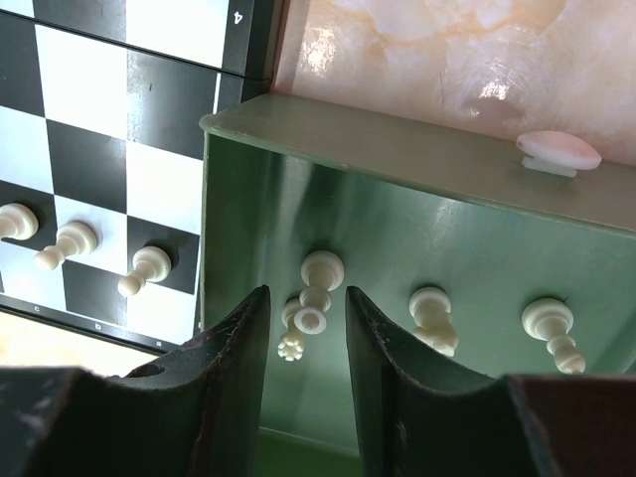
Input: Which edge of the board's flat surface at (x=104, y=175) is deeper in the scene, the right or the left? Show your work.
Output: Normal (right, down, forward): (-0.13, 0.46, -0.88)
Result: Left.
